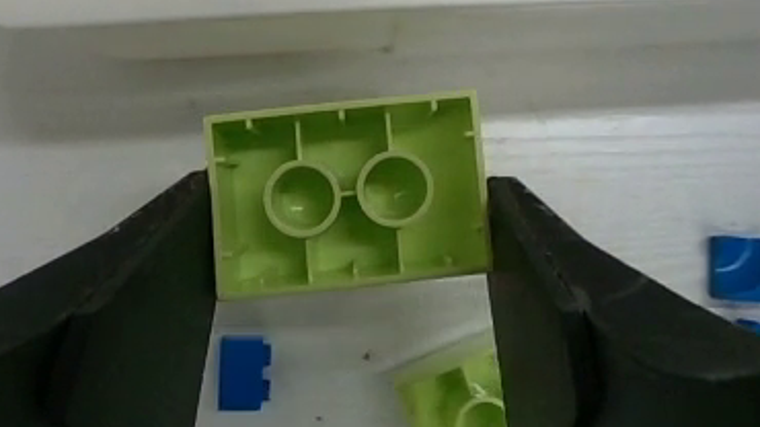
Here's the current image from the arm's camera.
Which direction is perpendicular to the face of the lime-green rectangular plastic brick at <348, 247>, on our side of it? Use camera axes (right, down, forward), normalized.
[-0.01, 0.01, -1.00]
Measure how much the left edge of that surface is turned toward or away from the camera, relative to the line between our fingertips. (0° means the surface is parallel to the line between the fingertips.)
Toward by 1°.
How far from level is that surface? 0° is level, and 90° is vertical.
5°.
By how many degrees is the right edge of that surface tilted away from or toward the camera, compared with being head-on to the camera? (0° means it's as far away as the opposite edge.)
Toward by 3°.
